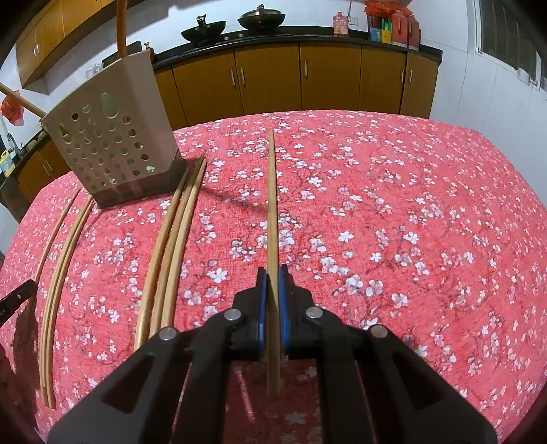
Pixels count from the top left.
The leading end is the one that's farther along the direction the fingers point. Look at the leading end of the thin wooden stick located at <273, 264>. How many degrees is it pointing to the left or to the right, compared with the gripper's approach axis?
0°
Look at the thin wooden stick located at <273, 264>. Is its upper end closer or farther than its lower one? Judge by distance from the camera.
farther
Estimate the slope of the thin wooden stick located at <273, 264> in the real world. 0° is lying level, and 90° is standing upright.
0°
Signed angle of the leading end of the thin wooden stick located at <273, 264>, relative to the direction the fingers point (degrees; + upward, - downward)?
36
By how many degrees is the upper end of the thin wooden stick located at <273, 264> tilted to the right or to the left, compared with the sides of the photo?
0°
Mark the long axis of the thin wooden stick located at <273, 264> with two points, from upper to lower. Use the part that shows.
<272, 130> and <274, 396>
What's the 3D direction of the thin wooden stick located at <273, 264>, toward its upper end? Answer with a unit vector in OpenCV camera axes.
x=-0.01, y=-0.77, z=0.64
